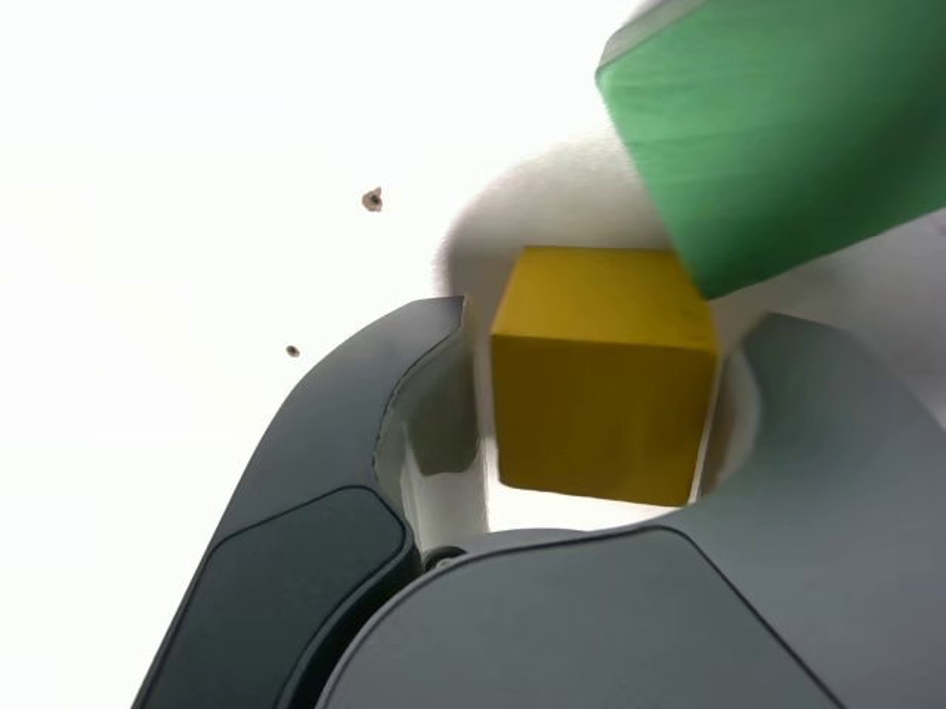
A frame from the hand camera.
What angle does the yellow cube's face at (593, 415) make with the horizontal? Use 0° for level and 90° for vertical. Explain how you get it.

Normal (right, down, forward): [-0.25, 0.47, -0.85]
Up: [-0.22, 0.56, -0.80]
Result: 6 deg

